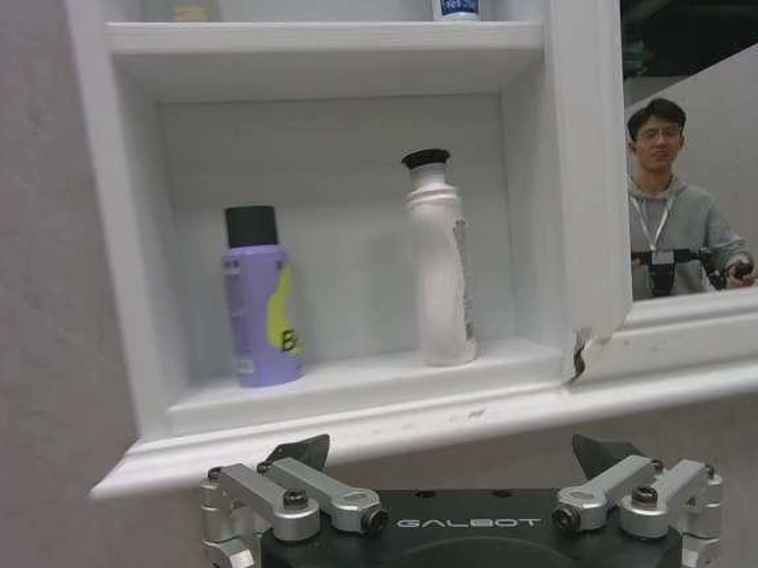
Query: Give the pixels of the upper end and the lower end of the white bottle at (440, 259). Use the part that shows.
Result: (427, 149) and (452, 365)
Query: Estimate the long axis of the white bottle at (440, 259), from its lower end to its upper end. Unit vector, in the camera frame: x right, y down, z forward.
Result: (-0.12, -0.99, 0.01)
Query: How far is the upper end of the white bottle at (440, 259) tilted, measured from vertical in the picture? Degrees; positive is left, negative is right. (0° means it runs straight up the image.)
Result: 7
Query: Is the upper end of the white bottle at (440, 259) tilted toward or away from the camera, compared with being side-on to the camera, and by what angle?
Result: 2 degrees away from the camera
